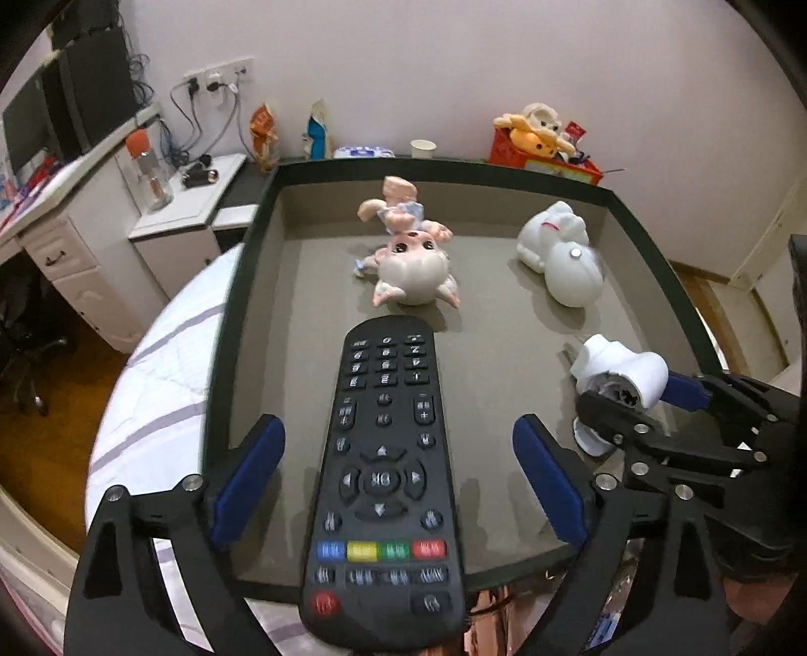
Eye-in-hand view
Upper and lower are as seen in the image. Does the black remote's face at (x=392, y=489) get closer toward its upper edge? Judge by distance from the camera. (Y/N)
N
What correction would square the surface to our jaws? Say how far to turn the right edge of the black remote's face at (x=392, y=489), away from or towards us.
turn it 2° away from us
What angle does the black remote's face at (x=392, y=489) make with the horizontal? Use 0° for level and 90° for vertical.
22°
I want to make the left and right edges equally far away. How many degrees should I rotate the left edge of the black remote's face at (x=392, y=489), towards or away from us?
turn it 2° towards us
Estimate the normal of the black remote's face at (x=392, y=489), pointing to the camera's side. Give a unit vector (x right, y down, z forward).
x=-0.02, y=-0.82, z=-0.57
